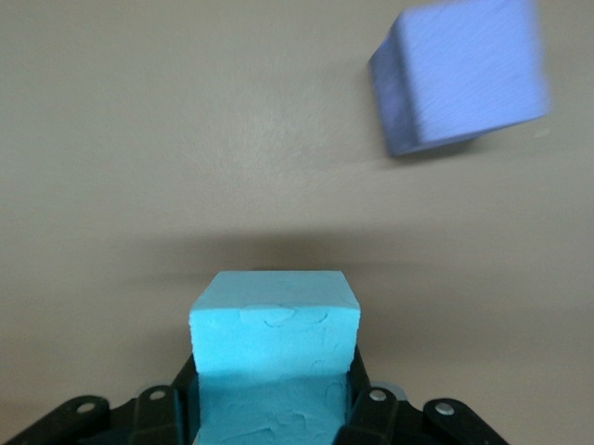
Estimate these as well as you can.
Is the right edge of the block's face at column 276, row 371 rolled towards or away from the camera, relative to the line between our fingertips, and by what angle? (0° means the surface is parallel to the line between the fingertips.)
5° away from the camera
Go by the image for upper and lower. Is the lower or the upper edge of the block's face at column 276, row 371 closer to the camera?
the upper edge
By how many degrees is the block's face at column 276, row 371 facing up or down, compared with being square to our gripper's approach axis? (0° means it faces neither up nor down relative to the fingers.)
6° down
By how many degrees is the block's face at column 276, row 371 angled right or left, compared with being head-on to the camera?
2° right
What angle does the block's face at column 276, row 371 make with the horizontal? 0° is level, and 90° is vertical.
6°
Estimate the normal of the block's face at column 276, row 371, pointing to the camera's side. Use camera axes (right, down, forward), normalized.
[0.08, 0.18, -0.98]
